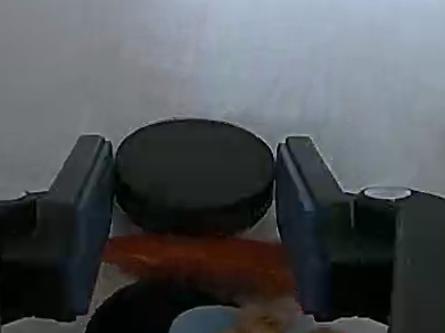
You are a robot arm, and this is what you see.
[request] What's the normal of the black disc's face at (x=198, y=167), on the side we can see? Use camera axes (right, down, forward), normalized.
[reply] [0.04, -0.68, -0.73]
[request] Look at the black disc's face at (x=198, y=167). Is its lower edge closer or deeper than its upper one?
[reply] Closer.
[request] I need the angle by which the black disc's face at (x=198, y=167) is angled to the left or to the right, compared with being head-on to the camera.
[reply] 2° right.
